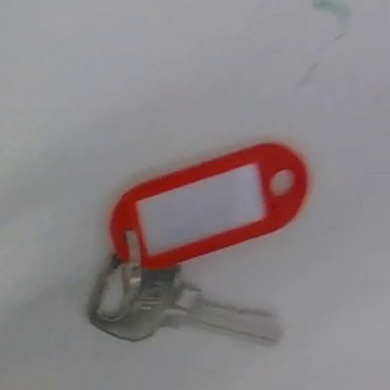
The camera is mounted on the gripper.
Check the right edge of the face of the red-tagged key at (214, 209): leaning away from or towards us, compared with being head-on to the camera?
Away
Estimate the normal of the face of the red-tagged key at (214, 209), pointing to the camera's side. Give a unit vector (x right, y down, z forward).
[0.43, 0.07, -0.90]
